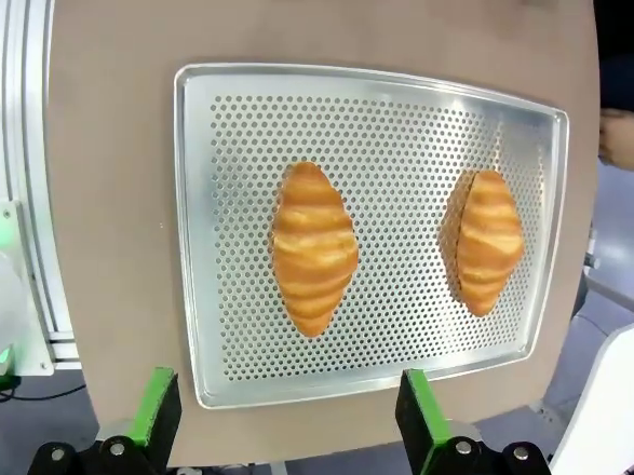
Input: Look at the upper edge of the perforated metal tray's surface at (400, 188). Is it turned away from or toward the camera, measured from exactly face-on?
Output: toward
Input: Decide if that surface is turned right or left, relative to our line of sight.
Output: right
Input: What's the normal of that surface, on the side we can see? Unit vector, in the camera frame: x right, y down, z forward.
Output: [0.25, 0.24, -0.94]
